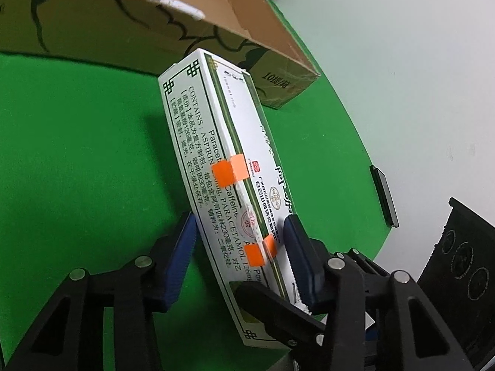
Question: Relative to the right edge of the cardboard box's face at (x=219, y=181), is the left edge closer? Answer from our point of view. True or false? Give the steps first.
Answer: Normal (right, down, forward): (-0.48, 0.17, -0.86)
Result: false

